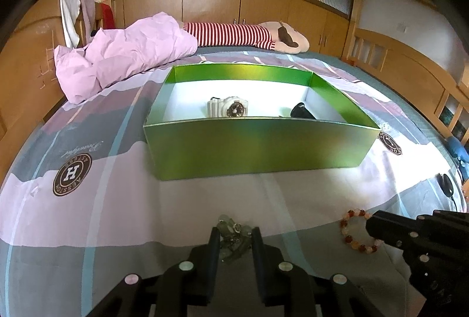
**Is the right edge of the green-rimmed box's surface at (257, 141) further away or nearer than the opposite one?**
further away

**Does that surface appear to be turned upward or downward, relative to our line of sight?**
down

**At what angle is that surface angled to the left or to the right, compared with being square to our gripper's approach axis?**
11 degrees right

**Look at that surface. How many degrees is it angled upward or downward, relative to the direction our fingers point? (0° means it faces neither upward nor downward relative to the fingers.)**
37 degrees down

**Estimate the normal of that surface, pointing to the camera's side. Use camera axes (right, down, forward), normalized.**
(0.16, 0.69, -0.71)

